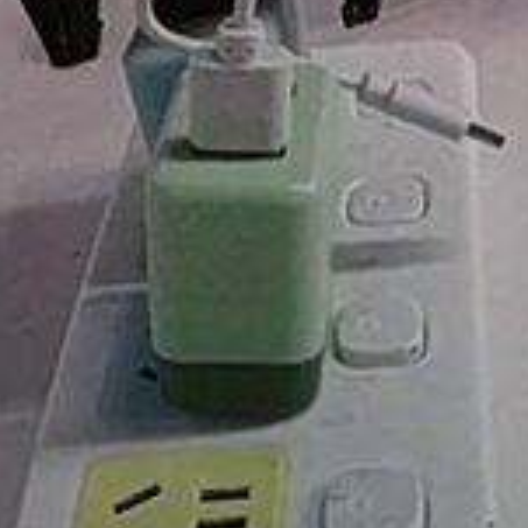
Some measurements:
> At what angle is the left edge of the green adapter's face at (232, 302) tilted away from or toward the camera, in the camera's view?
9 degrees away from the camera.
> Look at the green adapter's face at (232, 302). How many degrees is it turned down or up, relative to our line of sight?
38 degrees down.
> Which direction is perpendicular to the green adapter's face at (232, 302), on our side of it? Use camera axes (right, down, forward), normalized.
x=-0.10, y=0.59, z=-0.80
